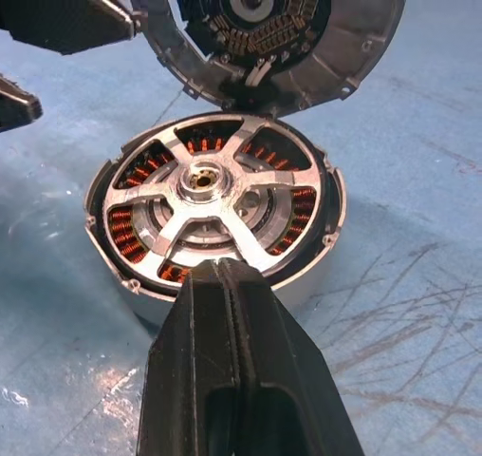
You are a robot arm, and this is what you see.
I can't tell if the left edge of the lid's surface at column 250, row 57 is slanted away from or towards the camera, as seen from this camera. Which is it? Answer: away
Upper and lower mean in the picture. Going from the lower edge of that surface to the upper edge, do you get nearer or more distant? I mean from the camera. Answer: nearer
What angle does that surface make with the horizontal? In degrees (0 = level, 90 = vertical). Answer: 89°
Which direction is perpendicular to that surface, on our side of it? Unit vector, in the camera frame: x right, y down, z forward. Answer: x=-0.35, y=0.72, z=-0.59
